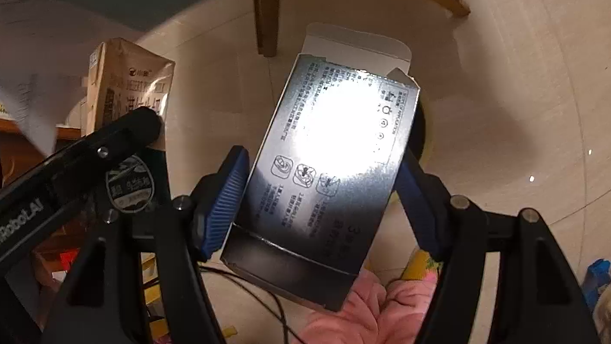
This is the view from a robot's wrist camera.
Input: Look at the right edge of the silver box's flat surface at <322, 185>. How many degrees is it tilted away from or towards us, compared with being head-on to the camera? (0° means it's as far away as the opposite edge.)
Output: 5° towards us
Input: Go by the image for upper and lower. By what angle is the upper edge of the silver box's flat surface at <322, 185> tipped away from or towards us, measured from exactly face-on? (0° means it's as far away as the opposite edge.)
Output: 2° away from us
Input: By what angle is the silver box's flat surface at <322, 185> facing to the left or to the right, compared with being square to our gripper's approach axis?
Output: 8° to the left
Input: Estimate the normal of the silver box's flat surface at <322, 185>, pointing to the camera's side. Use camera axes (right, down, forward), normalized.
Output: (-0.15, -0.09, -0.98)
